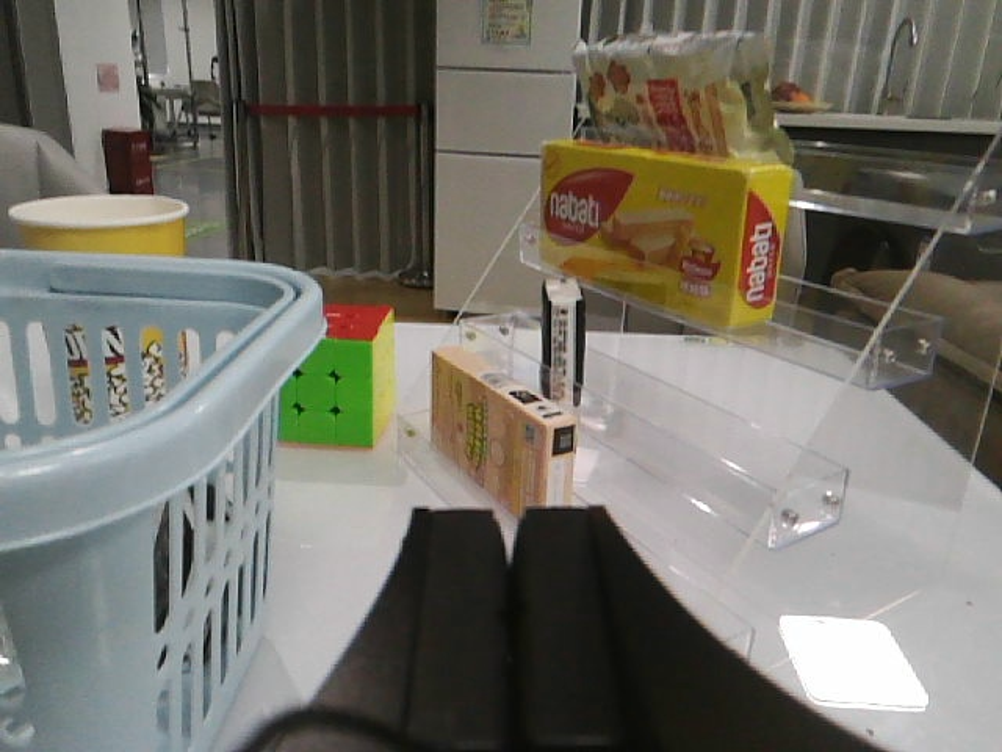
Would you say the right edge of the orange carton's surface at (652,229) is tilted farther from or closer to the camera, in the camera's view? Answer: Closer to the camera.
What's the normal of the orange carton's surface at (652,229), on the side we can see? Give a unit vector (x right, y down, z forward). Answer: (-0.84, 0.19, -0.52)
